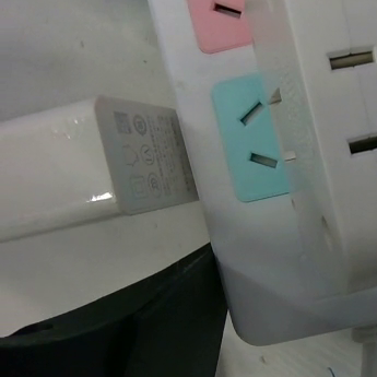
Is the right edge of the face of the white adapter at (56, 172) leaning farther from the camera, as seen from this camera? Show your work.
Normal (right, down, forward): x=-0.38, y=0.04, z=-0.92
Result: No.
